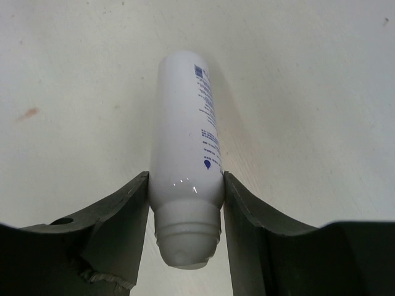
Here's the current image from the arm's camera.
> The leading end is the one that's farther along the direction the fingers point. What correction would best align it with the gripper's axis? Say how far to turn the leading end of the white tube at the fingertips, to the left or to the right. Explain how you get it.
Ends: upper <182, 51>; lower <188, 269>
Axis, lower to upper (right, down, forward): (-0.05, -0.83, 0.56)
Fingers: (0.01, -0.77, 0.64)
Result: turn it 3° right
